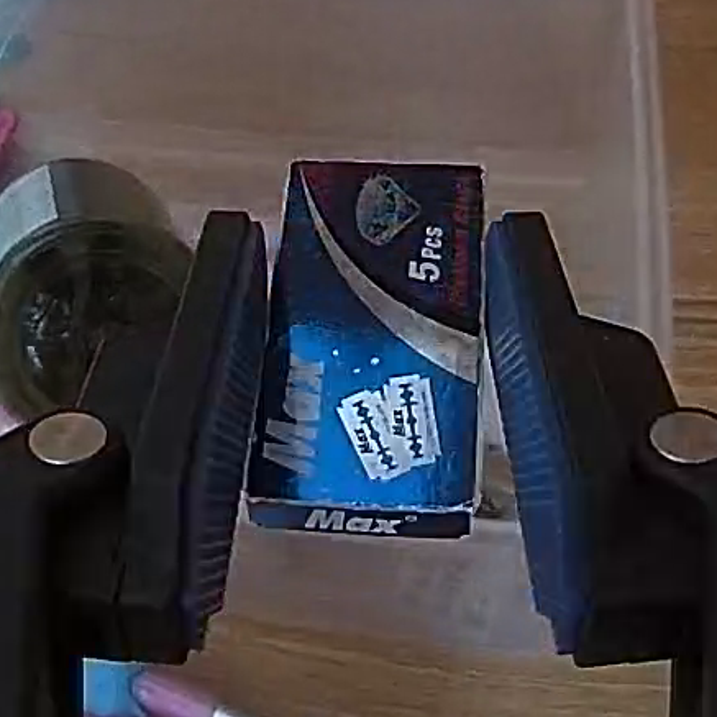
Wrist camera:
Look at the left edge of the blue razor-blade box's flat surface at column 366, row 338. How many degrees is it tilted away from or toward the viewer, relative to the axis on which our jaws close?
away from the viewer by 2 degrees
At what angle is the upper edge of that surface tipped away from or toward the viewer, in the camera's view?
away from the viewer by 33 degrees
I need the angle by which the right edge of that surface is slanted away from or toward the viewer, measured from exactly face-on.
toward the viewer by 2 degrees
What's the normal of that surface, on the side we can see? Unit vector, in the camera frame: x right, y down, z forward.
x=-0.04, y=-0.53, z=-0.85
